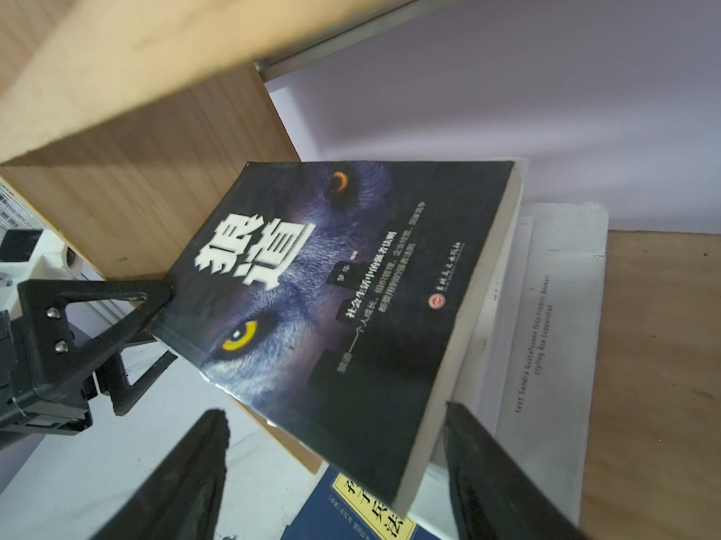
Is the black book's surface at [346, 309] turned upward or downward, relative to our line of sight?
Upward
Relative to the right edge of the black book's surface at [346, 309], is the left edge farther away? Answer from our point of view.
Yes
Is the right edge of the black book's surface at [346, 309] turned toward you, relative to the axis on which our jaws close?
Yes
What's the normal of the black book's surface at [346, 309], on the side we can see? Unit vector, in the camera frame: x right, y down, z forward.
x=-0.38, y=-0.51, z=-0.77
